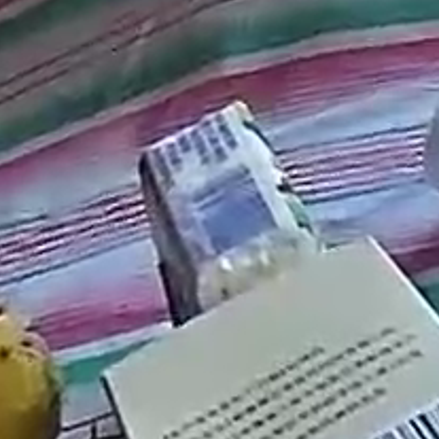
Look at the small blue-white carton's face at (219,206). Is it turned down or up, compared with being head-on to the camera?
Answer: Up.
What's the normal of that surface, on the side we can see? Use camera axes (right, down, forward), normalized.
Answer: (-0.38, -0.80, -0.47)
